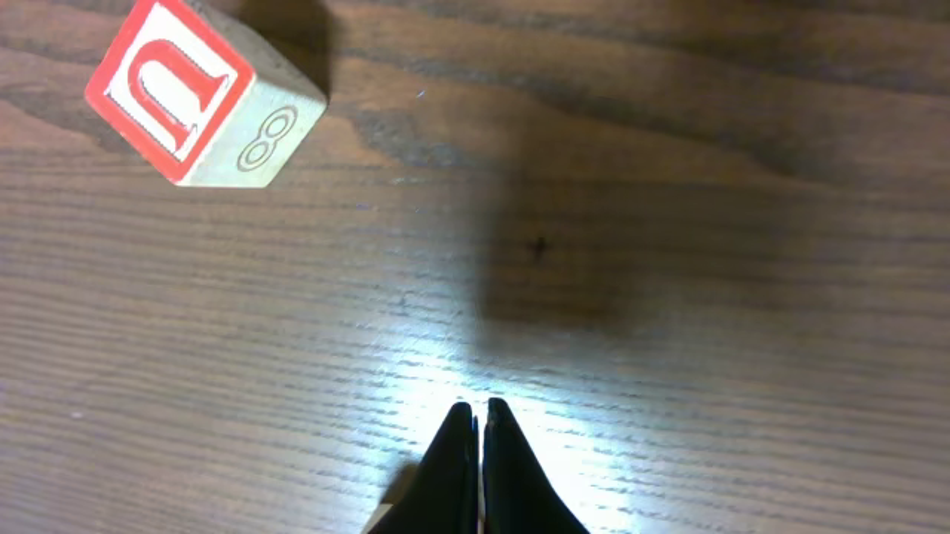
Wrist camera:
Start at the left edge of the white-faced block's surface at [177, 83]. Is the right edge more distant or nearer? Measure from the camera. nearer
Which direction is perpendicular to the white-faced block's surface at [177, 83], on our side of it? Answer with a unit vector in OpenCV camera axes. x=-0.19, y=0.17, z=-0.97
